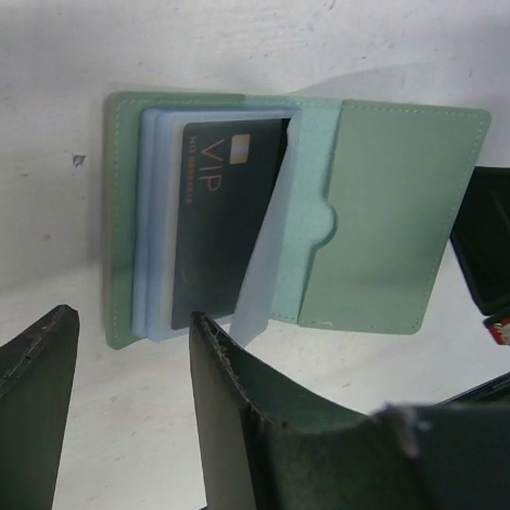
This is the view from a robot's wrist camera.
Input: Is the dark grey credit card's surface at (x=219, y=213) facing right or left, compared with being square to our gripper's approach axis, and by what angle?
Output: 29° right
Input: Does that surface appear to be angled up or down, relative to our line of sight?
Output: down
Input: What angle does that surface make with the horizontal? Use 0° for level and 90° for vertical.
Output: 4°
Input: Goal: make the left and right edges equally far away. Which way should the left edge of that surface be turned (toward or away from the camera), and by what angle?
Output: turn it 36° away from the camera
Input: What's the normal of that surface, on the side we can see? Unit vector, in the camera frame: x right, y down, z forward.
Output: [0.61, 0.38, -0.69]
